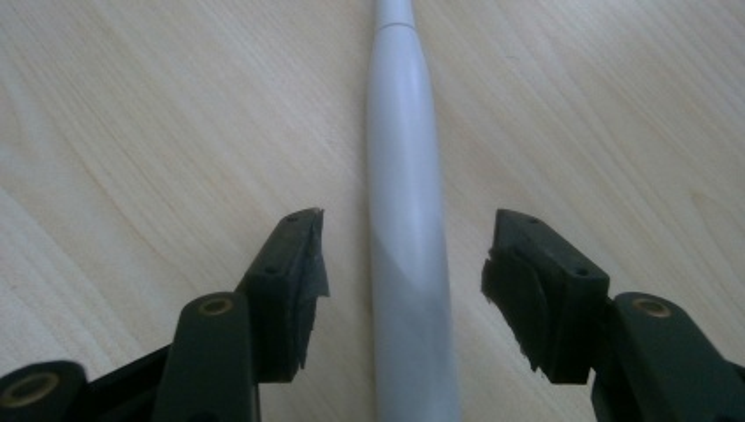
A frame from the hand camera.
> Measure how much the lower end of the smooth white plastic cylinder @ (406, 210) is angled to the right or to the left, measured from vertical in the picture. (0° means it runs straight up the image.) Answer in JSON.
{"direction": "right", "degrees": 3}
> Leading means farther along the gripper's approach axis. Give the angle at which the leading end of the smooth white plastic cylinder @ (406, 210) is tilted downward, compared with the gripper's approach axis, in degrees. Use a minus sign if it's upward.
-60
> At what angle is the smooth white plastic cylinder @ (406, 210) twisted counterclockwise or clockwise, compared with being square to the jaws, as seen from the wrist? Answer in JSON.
{"direction": "CCW", "degrees": 2}
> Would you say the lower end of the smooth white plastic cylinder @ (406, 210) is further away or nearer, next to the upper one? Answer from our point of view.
nearer
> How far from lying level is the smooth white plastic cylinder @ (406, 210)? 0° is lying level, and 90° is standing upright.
1°
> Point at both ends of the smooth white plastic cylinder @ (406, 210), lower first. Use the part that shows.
(415, 421) and (396, 0)
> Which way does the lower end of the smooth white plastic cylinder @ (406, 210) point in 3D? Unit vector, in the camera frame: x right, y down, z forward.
(0.03, 0.98, -0.21)
